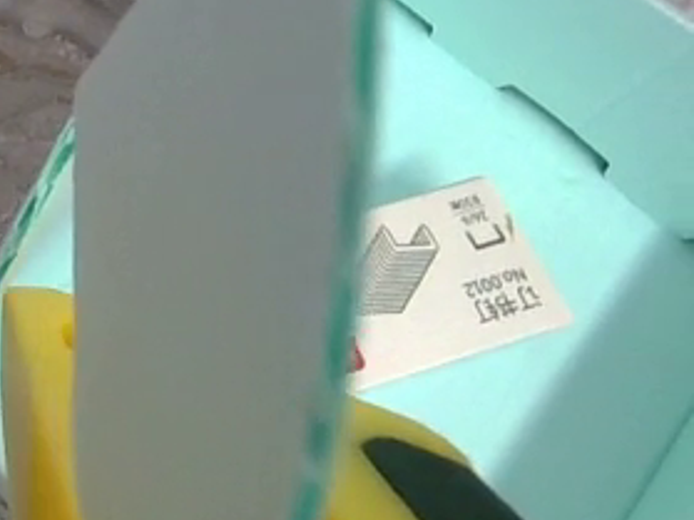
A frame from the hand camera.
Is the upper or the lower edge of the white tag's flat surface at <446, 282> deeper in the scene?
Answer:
Upper.
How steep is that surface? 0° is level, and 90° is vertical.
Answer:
1 deg.
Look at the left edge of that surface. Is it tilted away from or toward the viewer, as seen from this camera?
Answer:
Toward.
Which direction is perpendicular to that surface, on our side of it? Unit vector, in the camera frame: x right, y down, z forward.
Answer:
(0.39, -0.29, -0.88)
